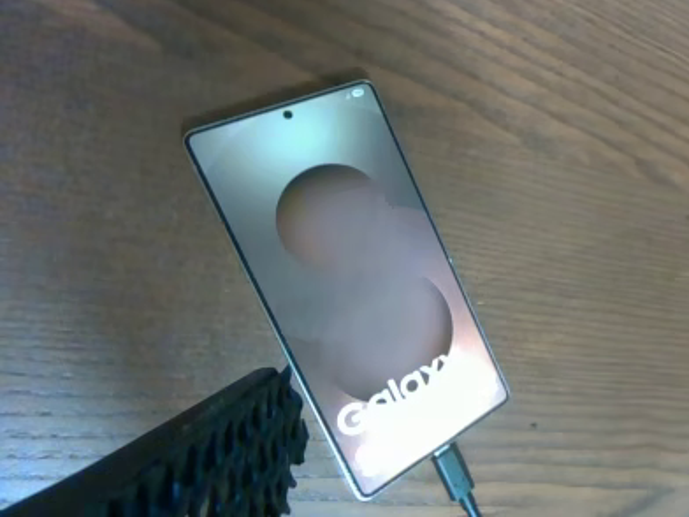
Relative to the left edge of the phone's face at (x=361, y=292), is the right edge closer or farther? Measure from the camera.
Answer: farther
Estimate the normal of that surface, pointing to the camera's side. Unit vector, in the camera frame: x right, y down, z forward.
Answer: [0.19, -0.03, -0.98]
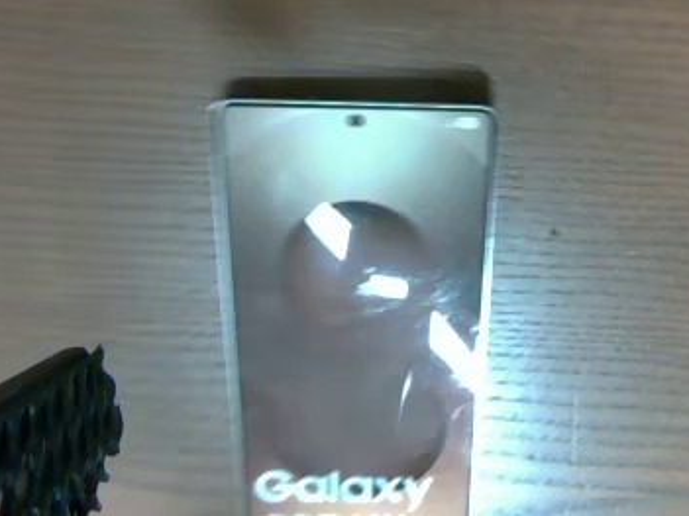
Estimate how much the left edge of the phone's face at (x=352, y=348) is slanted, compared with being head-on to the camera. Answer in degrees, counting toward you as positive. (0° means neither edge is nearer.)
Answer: -5
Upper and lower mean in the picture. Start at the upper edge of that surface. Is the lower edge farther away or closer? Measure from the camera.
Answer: farther away
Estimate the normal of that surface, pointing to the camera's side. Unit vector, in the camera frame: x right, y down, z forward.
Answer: [-0.09, 0.44, -0.89]
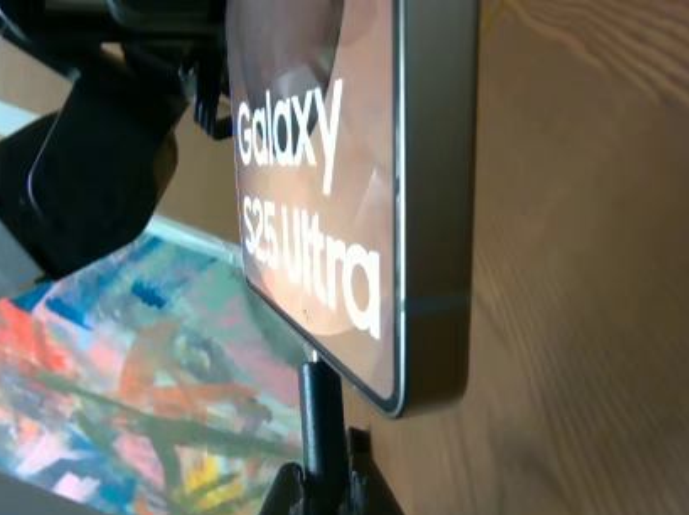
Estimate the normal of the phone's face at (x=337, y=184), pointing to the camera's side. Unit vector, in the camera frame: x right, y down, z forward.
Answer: [-0.92, 0.09, -0.37]
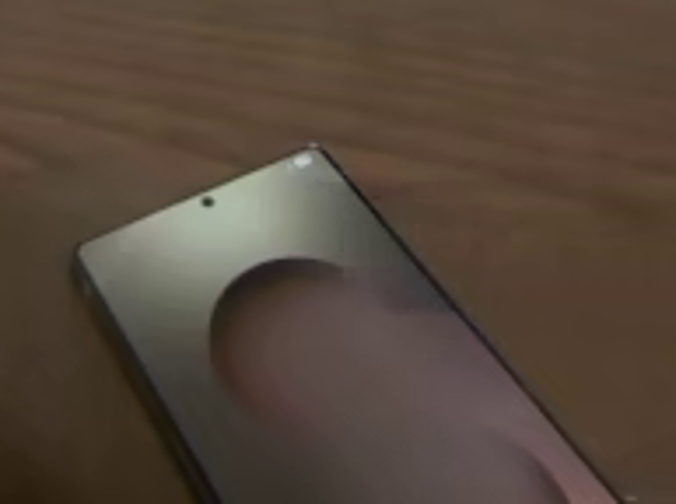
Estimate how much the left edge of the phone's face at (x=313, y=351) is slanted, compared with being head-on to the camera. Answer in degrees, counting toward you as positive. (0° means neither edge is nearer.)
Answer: 7
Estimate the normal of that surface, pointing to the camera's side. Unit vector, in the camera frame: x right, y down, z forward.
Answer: [0.12, -0.61, -0.79]
